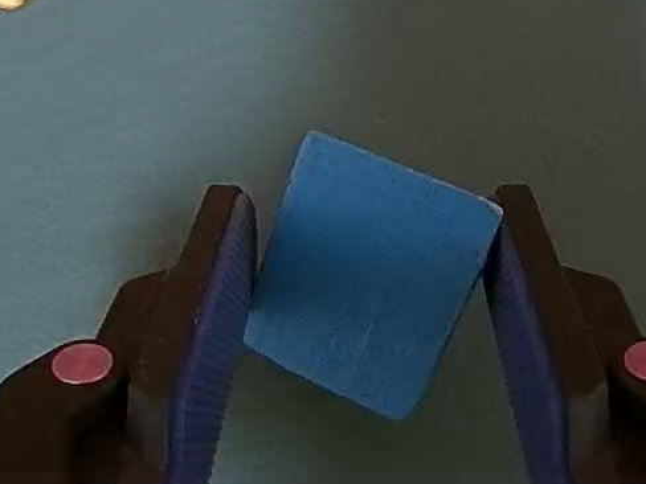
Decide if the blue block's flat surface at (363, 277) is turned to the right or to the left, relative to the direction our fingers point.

Left

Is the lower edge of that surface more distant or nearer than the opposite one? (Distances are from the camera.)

More distant

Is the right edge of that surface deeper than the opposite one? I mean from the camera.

Nope

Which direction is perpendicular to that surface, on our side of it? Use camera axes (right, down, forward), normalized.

x=-0.35, y=0.31, z=-0.88

